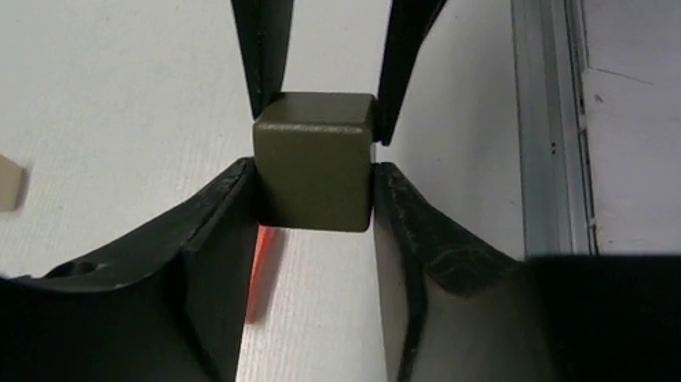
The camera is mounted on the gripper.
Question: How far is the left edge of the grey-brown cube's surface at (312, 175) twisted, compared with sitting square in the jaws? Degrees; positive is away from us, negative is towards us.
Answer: 7

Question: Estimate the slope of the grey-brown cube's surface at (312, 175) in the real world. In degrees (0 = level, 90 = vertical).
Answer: 42 deg

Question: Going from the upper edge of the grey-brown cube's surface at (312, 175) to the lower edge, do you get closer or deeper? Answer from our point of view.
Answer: Deeper

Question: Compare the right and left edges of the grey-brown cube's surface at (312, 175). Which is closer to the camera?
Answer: Right

